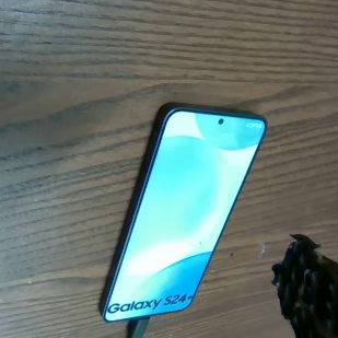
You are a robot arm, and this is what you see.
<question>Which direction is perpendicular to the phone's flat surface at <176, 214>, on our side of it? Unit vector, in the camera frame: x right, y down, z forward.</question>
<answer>x=0.48, y=0.47, z=-0.74</answer>
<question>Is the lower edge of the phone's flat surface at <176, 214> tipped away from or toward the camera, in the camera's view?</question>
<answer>away</answer>
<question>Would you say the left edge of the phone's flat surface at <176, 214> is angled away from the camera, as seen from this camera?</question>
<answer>no</answer>
